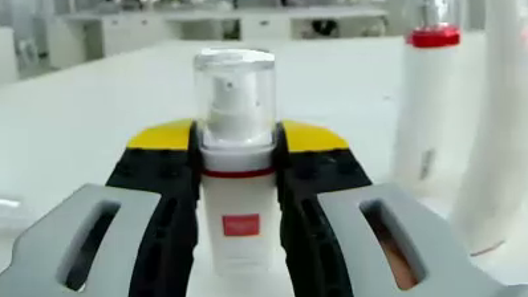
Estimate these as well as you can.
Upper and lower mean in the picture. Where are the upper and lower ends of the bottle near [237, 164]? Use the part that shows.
[233, 49] and [242, 275]
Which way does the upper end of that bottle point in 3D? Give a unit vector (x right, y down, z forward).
(-0.01, -0.87, -0.50)
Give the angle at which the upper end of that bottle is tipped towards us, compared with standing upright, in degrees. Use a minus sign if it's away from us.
-1
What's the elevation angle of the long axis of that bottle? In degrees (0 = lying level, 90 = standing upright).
89 deg.
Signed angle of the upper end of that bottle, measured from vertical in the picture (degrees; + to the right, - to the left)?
-2
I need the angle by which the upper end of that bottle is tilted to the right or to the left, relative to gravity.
1 deg to the right.
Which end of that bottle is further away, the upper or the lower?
The lower end.
